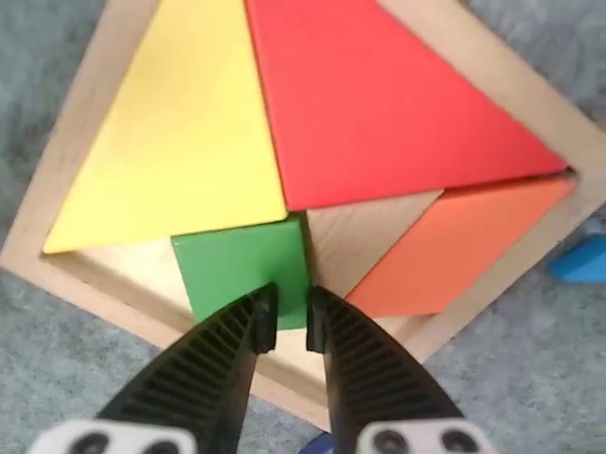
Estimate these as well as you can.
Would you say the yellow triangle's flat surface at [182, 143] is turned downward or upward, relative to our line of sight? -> Downward.
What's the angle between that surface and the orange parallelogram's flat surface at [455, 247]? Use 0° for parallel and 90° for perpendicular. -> 3°.
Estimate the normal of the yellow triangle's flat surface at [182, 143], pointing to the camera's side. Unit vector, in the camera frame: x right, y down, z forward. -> [-0.04, 0.44, -0.90]
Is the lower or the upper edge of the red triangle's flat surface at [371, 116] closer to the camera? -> The upper edge.
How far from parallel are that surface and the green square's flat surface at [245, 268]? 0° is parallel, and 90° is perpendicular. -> 2°.
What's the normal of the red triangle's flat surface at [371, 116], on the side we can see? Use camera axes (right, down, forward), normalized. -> [-0.08, 0.45, -0.89]
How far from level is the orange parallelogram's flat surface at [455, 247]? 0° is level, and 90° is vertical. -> 4°.
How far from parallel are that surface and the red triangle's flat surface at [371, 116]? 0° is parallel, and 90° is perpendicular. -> 1°.
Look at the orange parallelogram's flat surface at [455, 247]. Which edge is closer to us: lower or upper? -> The upper edge.
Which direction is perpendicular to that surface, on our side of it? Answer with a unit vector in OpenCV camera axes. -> [-0.08, 0.46, -0.88]
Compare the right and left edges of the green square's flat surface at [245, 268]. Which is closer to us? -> The right edge.
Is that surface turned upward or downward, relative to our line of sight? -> Downward.
